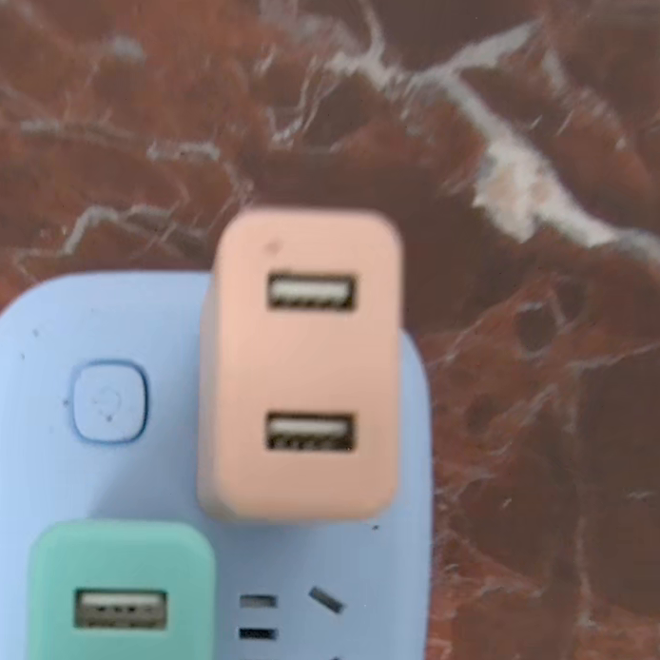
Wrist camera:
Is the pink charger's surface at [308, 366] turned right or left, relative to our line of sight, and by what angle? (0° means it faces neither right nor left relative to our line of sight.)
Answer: Right by 11°.
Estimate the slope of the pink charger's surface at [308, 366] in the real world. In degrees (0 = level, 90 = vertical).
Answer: 2°.
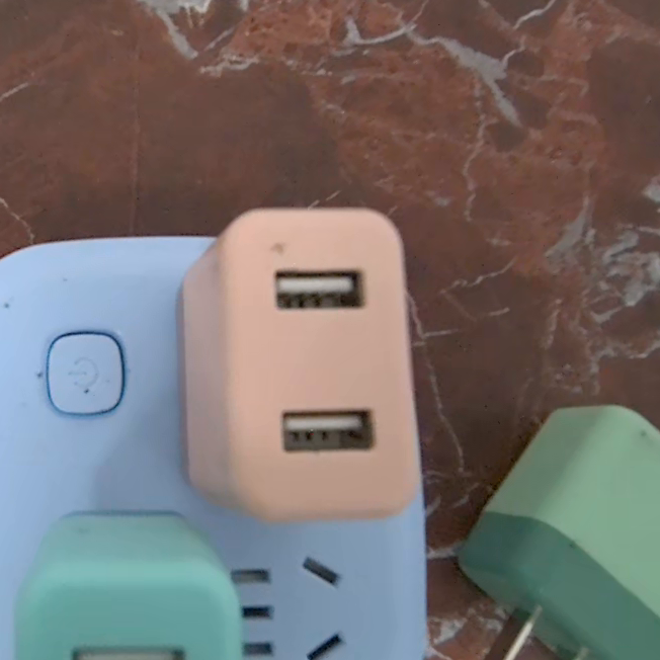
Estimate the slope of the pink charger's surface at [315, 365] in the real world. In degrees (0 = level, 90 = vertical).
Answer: 1°.
